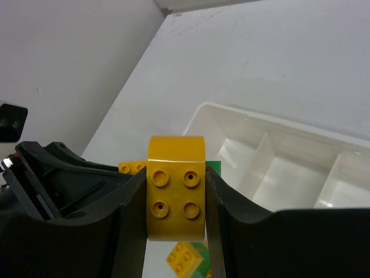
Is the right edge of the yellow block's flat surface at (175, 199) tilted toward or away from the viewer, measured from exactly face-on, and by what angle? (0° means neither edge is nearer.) 4 deg toward
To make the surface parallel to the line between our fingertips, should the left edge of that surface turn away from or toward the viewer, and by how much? turn it 1 deg toward the viewer
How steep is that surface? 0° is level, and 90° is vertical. 40 deg
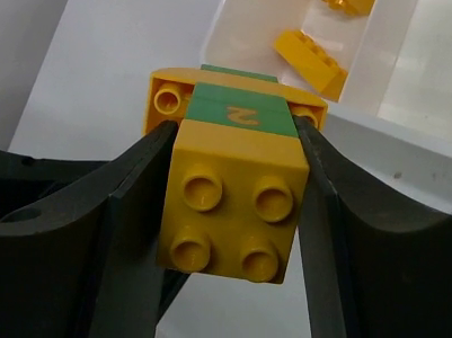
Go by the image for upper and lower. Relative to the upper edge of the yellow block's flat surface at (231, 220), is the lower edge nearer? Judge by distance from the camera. no
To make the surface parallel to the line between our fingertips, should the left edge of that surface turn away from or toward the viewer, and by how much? turn it 1 deg away from the viewer
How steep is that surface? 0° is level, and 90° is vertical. 46 deg
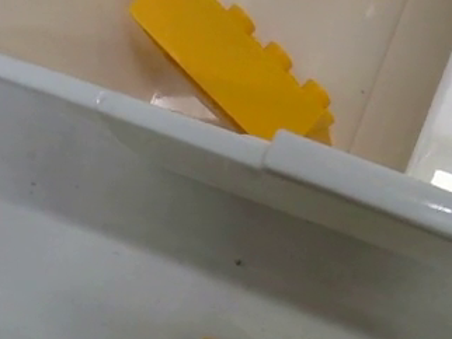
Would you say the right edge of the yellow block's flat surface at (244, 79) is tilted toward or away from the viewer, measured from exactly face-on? toward
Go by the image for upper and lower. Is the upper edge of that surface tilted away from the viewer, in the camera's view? yes
